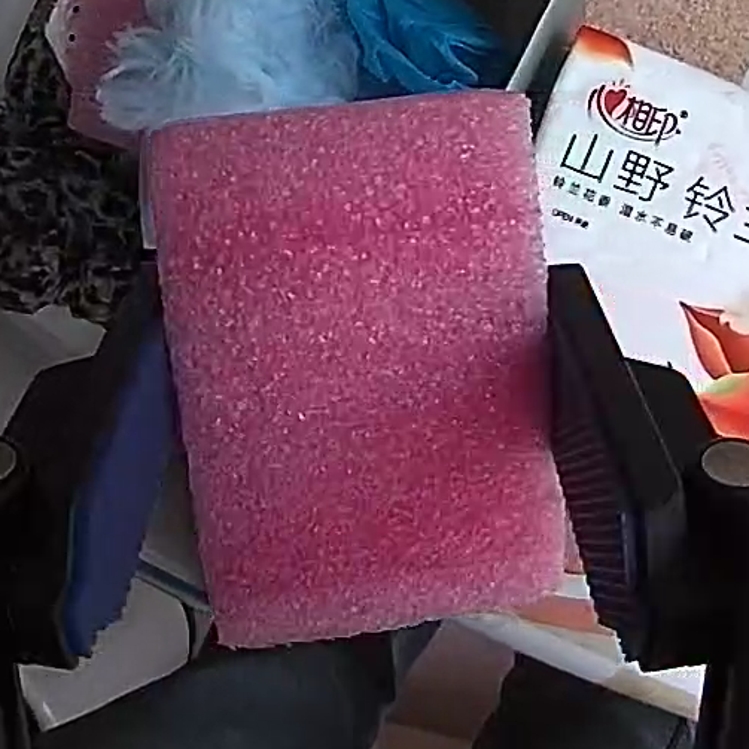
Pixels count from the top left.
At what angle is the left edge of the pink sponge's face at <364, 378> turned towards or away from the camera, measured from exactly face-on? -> 2 degrees towards the camera
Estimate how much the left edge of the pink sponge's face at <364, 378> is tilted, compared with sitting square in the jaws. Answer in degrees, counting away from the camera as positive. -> -2
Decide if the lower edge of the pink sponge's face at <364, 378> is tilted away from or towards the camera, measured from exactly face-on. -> Away from the camera
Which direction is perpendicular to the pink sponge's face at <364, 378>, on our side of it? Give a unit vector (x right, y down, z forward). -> x=0.04, y=0.24, z=-0.97
